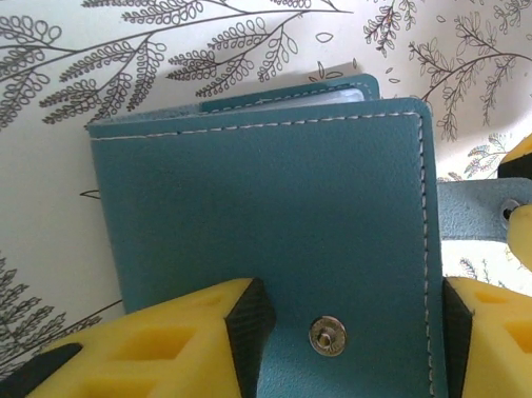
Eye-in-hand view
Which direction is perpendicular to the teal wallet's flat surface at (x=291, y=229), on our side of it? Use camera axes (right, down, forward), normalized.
(-0.29, 0.29, -0.91)
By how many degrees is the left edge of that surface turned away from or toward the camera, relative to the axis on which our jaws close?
6° away
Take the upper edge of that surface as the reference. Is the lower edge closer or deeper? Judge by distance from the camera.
deeper
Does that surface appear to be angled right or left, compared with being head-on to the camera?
left
